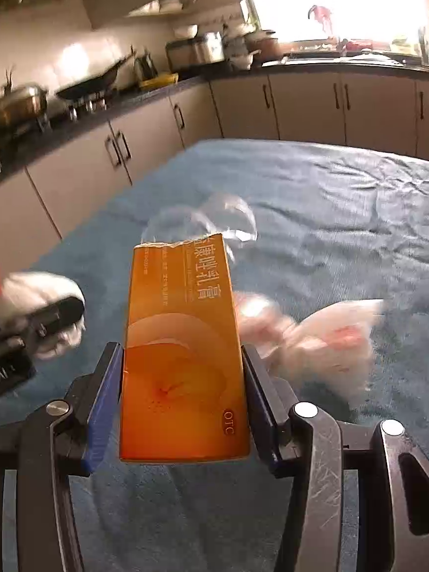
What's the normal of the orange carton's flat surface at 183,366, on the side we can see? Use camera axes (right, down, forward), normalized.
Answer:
[-0.05, -0.56, -0.83]
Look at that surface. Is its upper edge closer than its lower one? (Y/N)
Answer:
N
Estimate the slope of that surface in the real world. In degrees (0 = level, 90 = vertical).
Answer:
14 deg.
